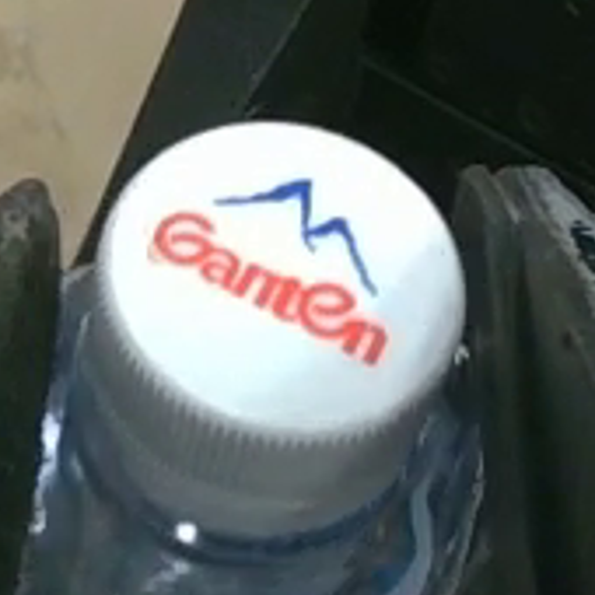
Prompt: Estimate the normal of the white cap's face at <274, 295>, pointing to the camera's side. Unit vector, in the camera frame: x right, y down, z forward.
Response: x=0.15, y=-0.45, z=-0.88

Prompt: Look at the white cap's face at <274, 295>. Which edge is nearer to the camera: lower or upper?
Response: Lower

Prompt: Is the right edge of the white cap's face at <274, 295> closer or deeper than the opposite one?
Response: Deeper

